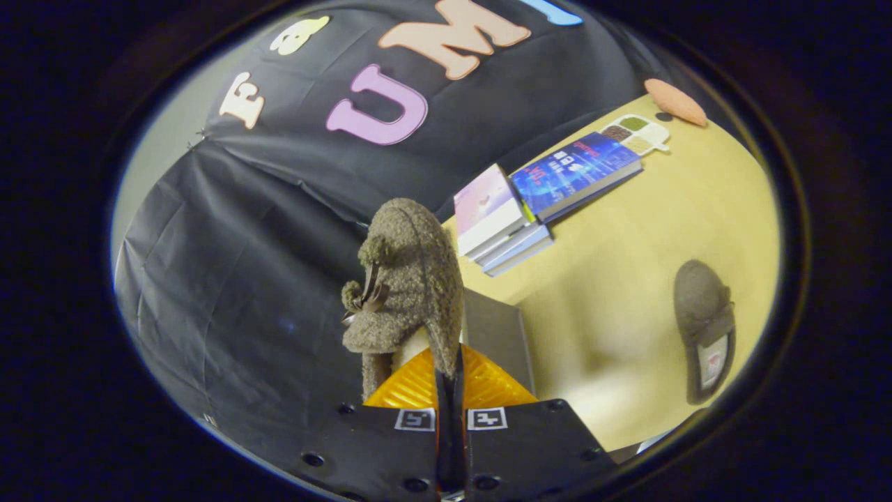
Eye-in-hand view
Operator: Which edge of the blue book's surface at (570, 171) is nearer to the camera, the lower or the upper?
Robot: Lower.
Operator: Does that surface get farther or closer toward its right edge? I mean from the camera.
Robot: Closer.
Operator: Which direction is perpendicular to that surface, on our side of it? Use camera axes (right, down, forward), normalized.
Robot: x=-0.65, y=-0.51, z=-0.57
